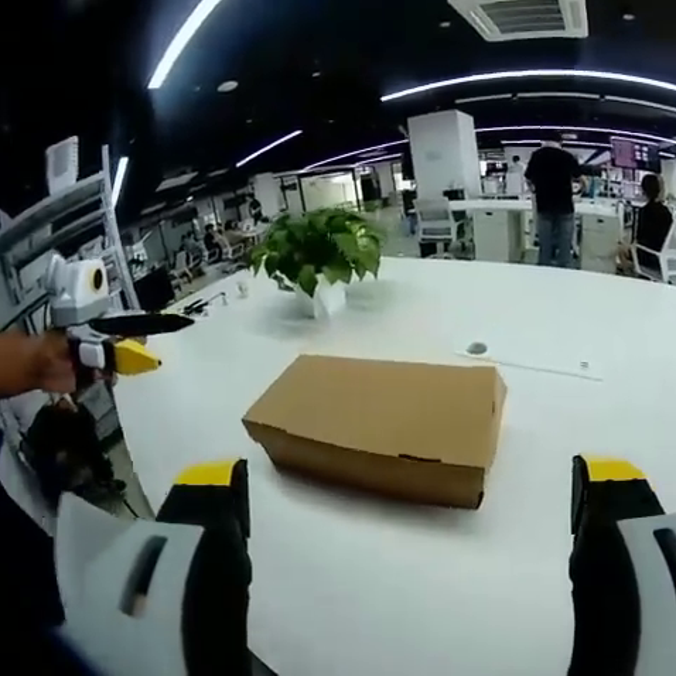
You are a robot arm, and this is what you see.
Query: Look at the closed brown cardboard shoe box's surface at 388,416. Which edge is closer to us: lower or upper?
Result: lower
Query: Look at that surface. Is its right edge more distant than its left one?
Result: no
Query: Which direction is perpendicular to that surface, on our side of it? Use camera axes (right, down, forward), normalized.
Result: (-0.24, -0.86, -0.45)
